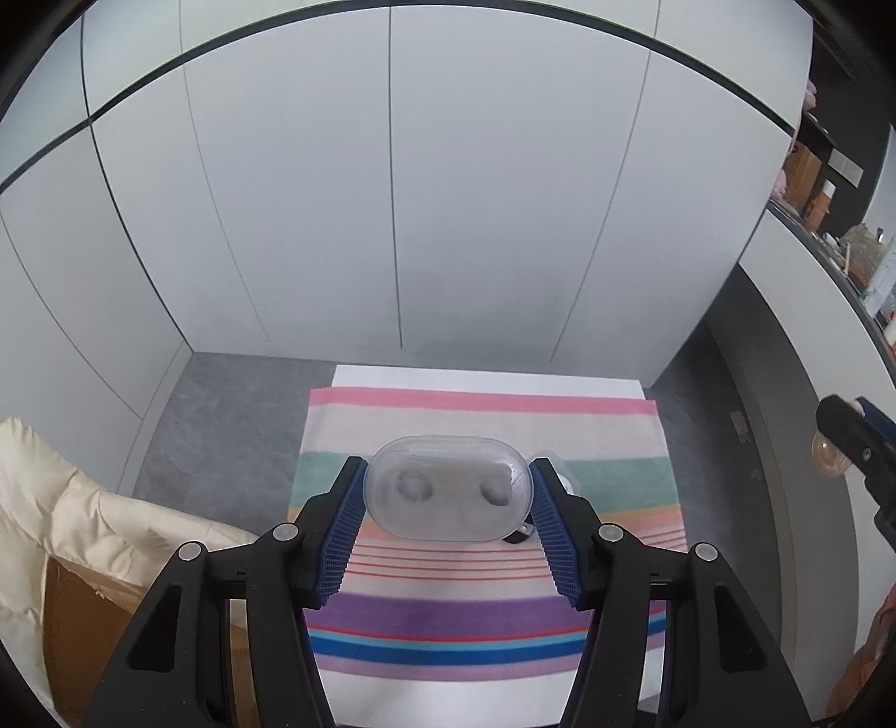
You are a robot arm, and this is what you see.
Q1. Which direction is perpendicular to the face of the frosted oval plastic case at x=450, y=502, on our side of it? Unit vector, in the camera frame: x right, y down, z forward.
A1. x=-0.01, y=-0.07, z=-1.00

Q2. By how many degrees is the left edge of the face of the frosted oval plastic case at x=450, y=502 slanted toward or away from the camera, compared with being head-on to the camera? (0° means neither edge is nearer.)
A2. 0 degrees

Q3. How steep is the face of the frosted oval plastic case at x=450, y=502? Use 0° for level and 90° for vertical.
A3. 35 degrees

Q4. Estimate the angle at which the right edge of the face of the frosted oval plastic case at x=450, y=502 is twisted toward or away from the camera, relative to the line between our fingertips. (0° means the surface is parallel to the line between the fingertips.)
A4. 2 degrees toward the camera

